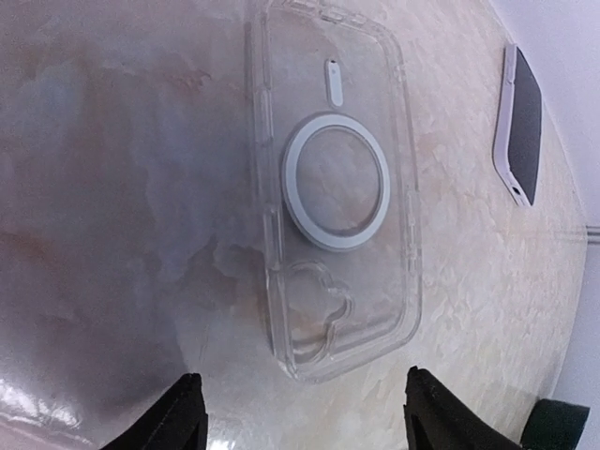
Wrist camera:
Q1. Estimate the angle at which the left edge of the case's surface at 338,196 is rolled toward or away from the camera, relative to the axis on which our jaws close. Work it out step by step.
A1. Normal (right, down, forward): (0.53, 0.02, -0.85)
Line between the fingertips: (1.00, -0.02, -0.01)
Result: Toward by 33 degrees

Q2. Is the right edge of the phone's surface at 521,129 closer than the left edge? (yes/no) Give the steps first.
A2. Normal (right, down, forward): (0.51, 0.01, -0.86)
Result: No

